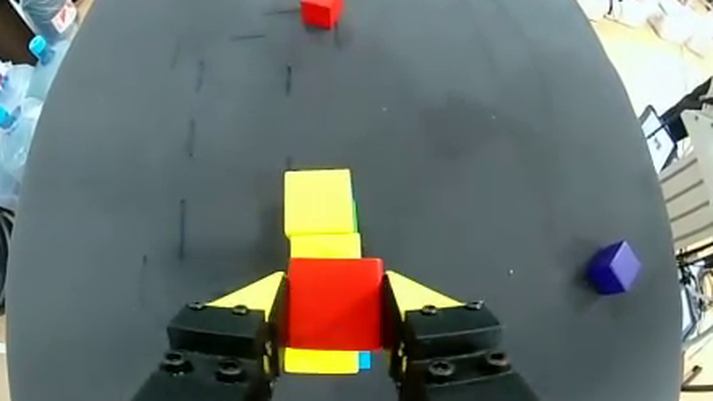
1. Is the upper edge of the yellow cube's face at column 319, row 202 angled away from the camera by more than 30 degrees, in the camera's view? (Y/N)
N
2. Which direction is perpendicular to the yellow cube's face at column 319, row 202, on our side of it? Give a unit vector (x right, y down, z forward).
(0.08, -0.29, -0.95)
